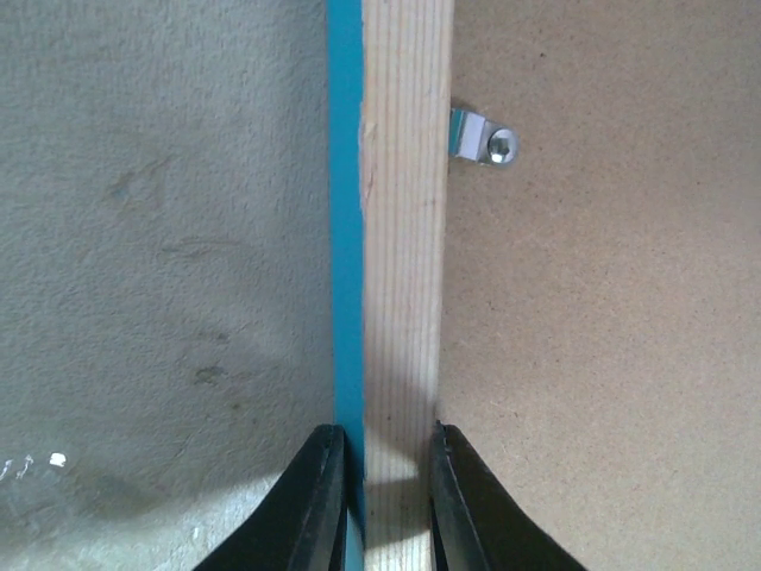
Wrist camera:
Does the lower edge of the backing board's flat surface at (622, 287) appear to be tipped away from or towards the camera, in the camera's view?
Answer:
away
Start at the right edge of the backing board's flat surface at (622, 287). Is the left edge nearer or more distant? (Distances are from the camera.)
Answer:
nearer
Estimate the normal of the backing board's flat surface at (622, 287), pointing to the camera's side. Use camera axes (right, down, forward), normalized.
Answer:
x=0.36, y=0.23, z=-0.90
